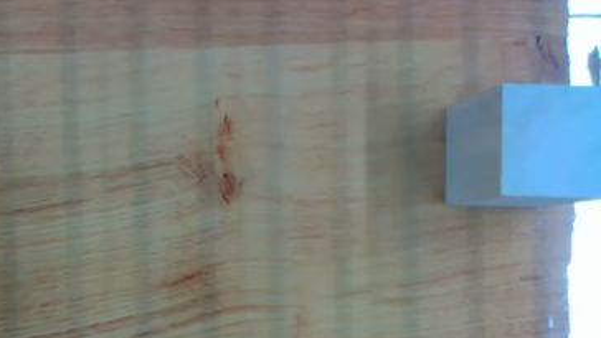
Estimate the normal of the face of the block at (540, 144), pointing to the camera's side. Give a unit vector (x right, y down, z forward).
(0.29, -0.14, -0.95)
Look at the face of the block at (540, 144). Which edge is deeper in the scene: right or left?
the right edge
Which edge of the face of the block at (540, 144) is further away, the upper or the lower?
the upper edge
